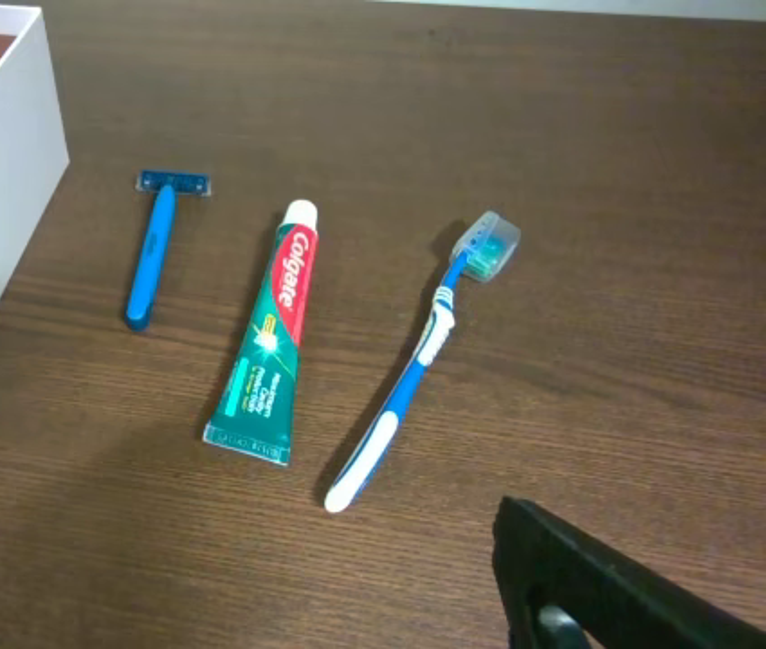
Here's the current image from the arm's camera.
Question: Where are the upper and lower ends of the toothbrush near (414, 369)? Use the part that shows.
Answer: (495, 214) and (336, 516)

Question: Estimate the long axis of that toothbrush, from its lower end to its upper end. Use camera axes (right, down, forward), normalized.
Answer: (0.37, -0.64, 0.67)

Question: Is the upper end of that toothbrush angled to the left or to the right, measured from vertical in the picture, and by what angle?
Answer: 28 degrees right.

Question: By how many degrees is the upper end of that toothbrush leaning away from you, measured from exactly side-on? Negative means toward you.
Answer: 44

